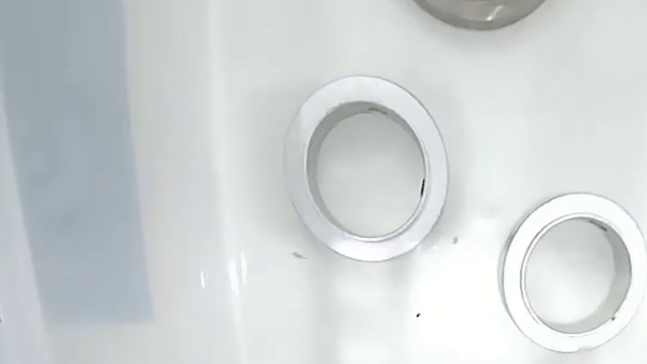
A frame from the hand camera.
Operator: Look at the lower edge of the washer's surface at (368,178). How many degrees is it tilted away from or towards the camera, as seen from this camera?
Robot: towards by 3°
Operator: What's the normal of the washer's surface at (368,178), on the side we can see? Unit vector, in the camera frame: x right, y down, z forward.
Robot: [-0.16, -0.03, -0.99]
